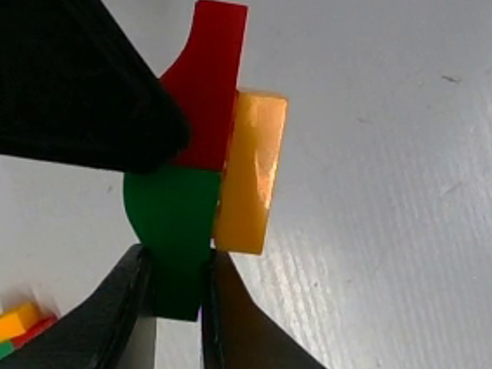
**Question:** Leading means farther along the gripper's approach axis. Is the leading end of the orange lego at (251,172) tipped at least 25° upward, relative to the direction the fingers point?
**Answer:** yep

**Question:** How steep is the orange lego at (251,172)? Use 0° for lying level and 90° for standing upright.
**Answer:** 0°

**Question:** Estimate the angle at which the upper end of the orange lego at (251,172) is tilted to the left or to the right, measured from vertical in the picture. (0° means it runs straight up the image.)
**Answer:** right by 11°

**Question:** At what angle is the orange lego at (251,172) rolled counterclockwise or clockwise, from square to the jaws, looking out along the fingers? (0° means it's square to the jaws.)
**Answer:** CW by 12°

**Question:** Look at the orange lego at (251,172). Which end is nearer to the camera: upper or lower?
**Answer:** upper

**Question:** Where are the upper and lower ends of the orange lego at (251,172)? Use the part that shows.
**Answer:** (266,91) and (236,253)

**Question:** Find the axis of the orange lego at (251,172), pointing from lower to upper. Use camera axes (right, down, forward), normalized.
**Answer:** (0.18, -0.97, -0.17)

